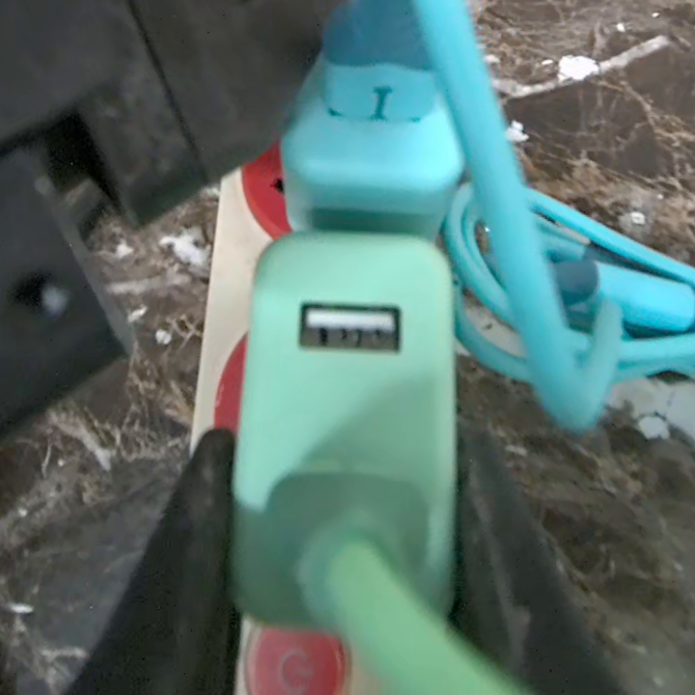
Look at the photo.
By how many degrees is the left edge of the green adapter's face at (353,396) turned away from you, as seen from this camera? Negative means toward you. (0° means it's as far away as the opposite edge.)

-2

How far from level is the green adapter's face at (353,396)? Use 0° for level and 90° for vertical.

10 degrees

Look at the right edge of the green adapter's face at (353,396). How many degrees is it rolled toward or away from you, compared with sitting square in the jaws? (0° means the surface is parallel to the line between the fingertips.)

1 degree away

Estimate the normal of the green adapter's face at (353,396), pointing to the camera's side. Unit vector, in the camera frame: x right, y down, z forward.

[0.02, -0.03, -1.00]

